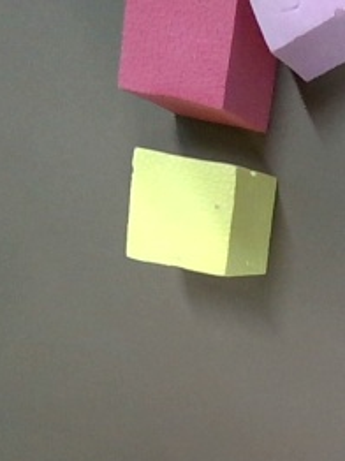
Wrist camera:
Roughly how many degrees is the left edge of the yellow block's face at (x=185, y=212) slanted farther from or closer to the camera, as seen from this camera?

26° farther

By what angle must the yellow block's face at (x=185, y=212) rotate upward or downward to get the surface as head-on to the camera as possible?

Turn it 3° down

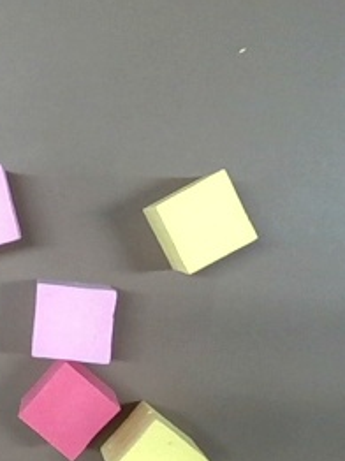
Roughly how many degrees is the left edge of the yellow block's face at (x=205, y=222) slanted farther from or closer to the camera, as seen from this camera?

14° closer

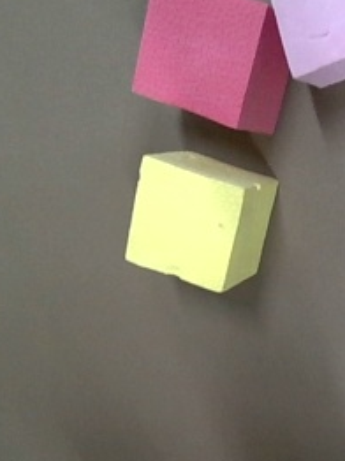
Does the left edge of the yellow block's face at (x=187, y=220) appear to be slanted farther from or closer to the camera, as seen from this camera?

Farther

